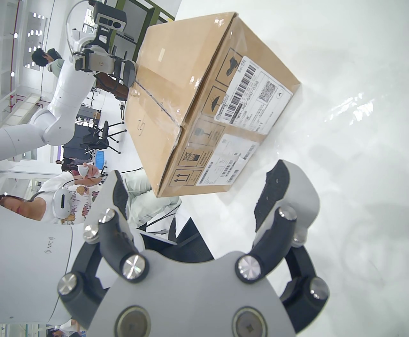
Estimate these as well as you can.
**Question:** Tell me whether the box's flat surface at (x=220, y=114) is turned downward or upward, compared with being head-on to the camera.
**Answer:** down

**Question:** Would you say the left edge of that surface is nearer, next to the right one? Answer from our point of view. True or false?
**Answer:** true

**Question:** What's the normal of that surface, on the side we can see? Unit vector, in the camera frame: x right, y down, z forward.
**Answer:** x=0.45, y=0.63, z=-0.63

